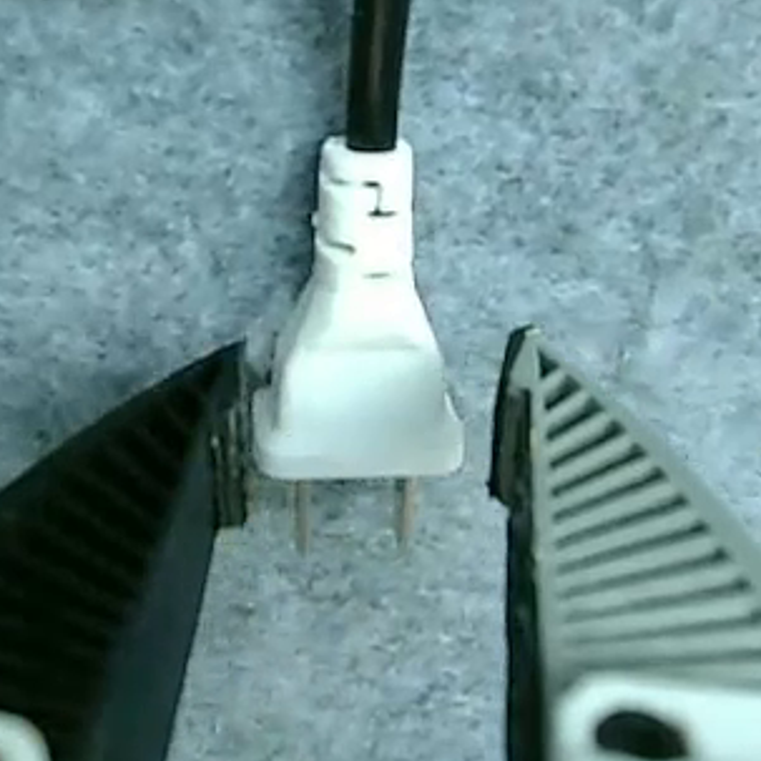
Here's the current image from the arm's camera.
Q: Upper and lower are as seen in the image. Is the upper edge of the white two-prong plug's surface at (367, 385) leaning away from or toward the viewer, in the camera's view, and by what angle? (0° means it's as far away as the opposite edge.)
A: toward the viewer by 24°
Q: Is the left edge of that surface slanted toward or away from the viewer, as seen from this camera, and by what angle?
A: toward the viewer by 3°
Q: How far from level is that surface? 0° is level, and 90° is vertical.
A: 18°
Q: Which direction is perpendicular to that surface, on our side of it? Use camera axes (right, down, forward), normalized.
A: x=0.06, y=0.40, z=-0.91
